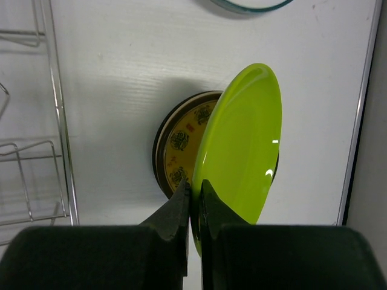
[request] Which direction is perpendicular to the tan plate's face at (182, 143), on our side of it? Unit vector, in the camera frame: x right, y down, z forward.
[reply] [0.32, 0.19, -0.93]
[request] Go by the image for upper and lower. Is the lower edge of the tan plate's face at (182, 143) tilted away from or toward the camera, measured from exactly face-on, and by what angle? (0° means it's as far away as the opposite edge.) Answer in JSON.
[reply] {"direction": "away", "degrees": 11}
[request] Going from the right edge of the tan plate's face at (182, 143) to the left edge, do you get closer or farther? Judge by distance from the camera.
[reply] closer
